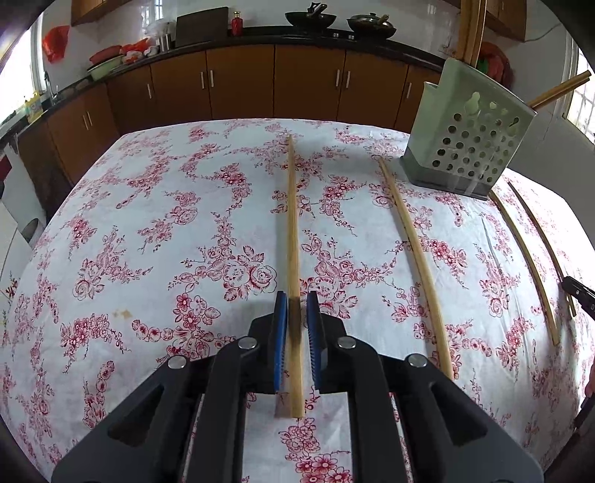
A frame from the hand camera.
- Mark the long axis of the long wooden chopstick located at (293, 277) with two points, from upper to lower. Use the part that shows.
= (291, 134) and (296, 417)
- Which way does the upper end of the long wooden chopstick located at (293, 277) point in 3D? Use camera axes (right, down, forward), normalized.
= (-0.03, -0.77, 0.63)
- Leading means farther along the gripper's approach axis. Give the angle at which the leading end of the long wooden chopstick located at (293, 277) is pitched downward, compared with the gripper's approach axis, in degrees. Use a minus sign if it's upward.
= -35
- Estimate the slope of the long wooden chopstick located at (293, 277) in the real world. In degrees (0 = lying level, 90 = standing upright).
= 1 degree
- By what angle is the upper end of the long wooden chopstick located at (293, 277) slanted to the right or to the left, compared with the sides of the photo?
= to the left by 1 degree
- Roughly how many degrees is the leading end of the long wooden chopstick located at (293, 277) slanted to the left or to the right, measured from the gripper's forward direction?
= to the left by 1 degree
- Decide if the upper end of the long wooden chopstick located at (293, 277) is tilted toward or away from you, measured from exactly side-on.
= away from me
